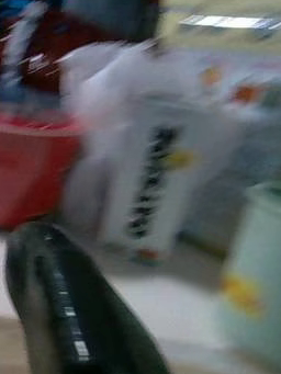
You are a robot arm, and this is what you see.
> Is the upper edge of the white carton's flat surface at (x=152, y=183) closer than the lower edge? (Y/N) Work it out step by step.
Normal (right, down, forward): (-0.14, 0.35, -0.93)
Result: Y
